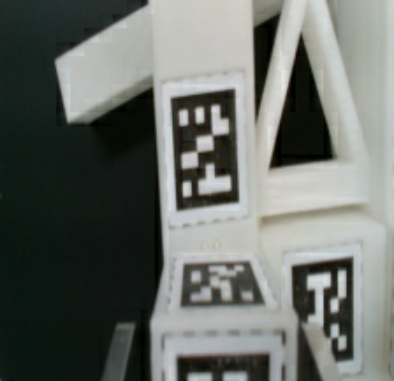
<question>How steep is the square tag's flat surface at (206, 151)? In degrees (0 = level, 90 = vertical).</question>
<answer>7°</answer>
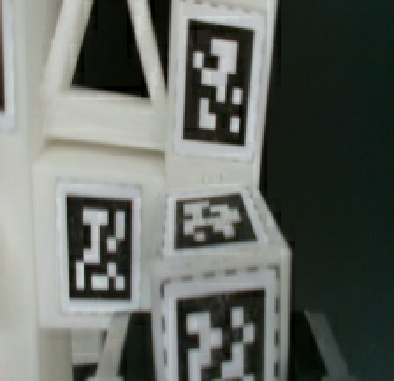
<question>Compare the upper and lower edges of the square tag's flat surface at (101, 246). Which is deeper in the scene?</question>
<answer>lower</answer>
